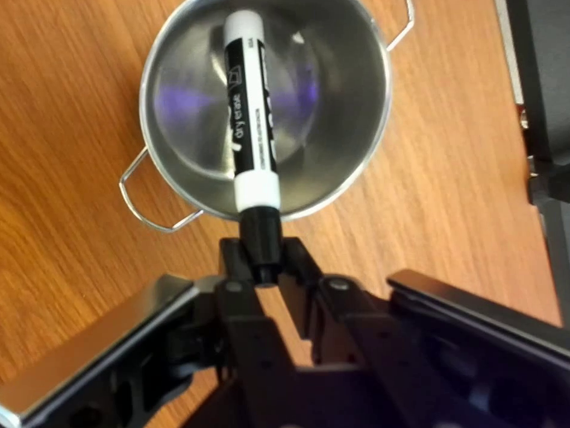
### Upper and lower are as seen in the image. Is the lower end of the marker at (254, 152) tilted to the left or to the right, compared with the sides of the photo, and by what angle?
5 deg to the right

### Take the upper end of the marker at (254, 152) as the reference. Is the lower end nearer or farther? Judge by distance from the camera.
nearer

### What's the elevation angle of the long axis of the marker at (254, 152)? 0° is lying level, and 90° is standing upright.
34 deg

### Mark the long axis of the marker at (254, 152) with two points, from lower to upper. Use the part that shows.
(265, 283) and (241, 10)

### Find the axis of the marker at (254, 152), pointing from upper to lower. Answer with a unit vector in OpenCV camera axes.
x=0.10, y=0.96, z=-0.27

